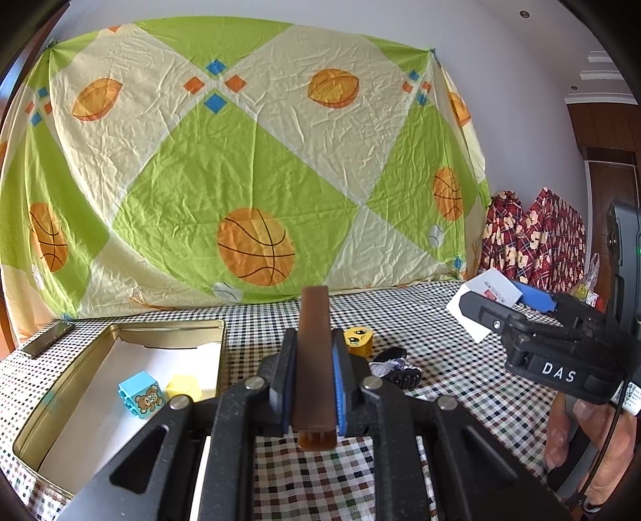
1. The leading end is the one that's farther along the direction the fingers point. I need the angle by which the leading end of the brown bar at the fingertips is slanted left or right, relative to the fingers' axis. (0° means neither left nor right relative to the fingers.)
right by 1°
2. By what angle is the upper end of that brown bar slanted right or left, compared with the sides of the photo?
right by 1°
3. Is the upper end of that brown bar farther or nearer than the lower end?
farther
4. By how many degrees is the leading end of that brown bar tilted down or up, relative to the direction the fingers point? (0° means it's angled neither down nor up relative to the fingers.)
up by 18°
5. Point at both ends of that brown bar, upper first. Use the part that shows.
<315, 286> and <313, 450>
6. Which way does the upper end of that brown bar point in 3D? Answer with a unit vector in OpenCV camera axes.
[-0.01, -0.51, 0.86]
